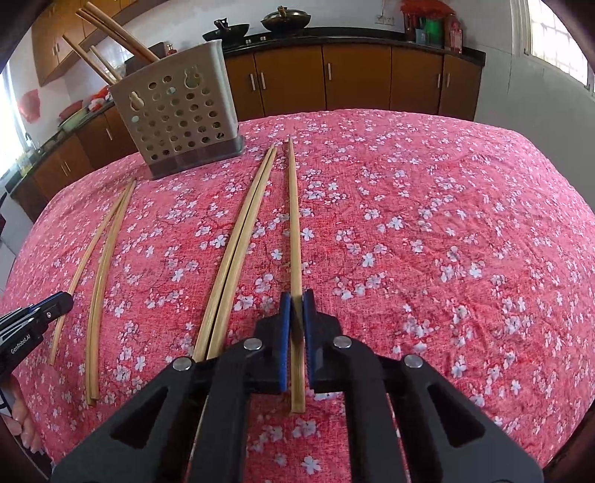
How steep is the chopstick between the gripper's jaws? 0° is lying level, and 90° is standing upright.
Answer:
0°.
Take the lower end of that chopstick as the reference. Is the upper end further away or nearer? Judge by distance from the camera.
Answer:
Further away.
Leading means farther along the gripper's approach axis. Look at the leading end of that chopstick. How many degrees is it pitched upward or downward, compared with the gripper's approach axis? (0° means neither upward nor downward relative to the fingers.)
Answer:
Up by 35°.
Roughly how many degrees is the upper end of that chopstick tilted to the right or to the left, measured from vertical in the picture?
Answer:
Left by 2°.
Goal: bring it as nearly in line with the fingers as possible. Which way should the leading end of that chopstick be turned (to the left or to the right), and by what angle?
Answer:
Turn it right by 2°.
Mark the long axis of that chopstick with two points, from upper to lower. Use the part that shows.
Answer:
column 292, row 137 and column 300, row 413
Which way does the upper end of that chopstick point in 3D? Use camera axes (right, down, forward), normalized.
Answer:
(-0.03, -0.77, 0.64)
